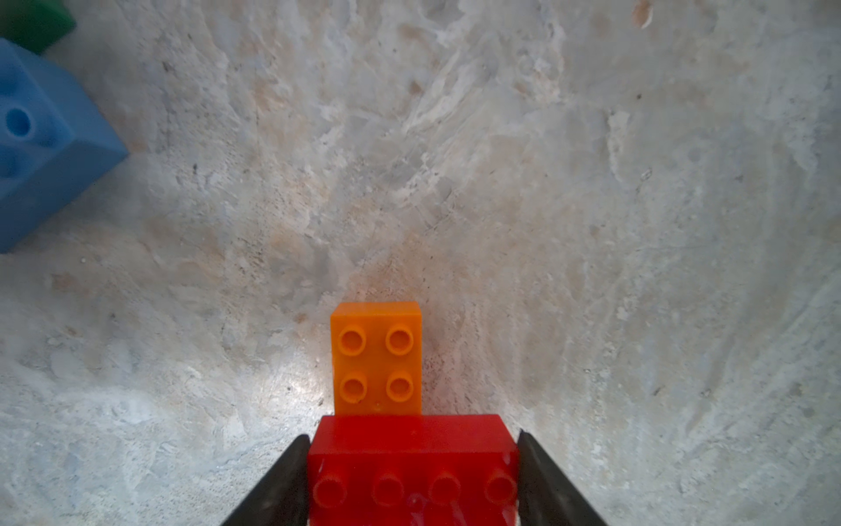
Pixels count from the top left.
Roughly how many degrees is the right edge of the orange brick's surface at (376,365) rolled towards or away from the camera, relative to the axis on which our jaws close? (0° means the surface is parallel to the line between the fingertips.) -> 1° away
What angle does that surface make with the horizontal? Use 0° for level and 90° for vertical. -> 5°
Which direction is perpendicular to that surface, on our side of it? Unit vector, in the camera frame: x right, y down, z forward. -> x=0.05, y=0.01, z=-1.00
